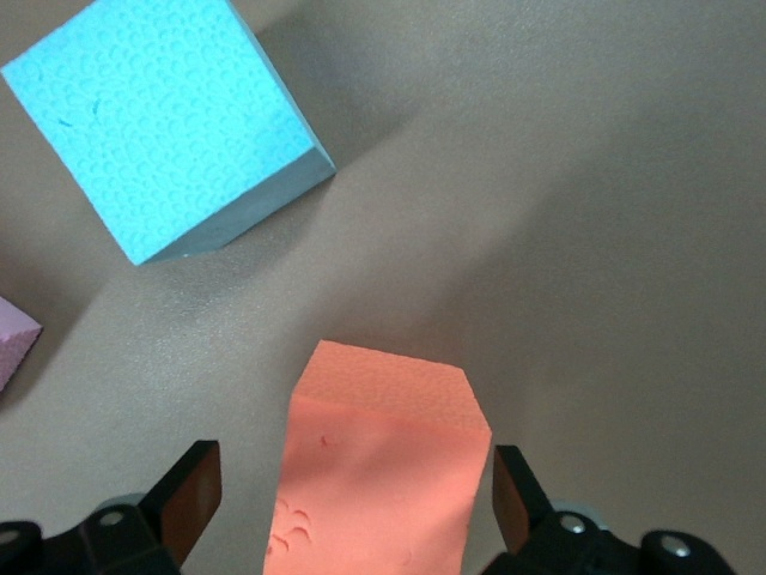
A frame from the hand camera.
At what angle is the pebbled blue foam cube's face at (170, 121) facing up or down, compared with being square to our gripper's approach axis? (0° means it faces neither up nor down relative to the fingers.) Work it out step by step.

Normal (right, down, forward): x=-0.02, y=0.14, z=-0.99
Fingers: x=0.01, y=-0.08, z=1.00
Result: Down by 4 degrees

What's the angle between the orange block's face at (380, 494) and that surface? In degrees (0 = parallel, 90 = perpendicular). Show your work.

Normal (right, down, forward): x=-0.02, y=0.12, z=-0.99
Other normal: x=-0.02, y=0.14, z=-0.99
Result: 2 degrees

